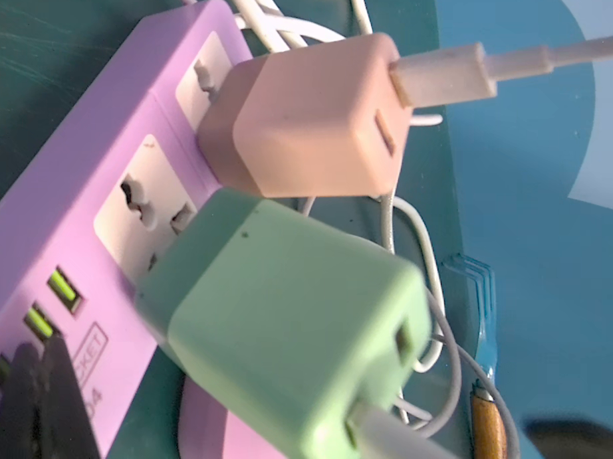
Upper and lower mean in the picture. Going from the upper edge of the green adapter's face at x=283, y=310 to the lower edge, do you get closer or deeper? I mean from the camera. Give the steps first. Normal (right, down, forward): [-0.10, -0.57, -0.82]
Result: closer
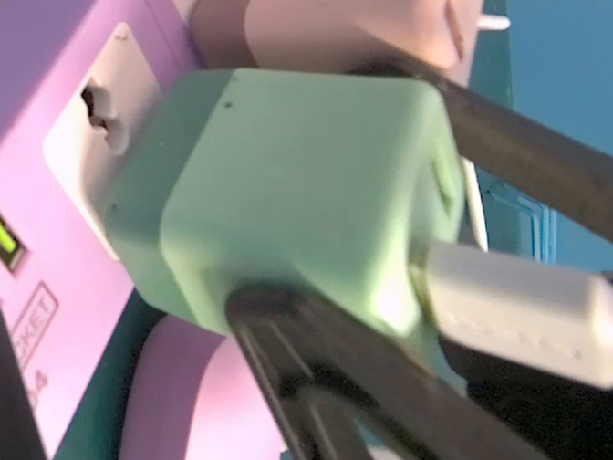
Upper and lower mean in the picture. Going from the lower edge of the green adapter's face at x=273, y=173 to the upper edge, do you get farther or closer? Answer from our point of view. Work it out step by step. Normal (right, down, forward): [-0.17, -0.58, -0.79]
Result: farther
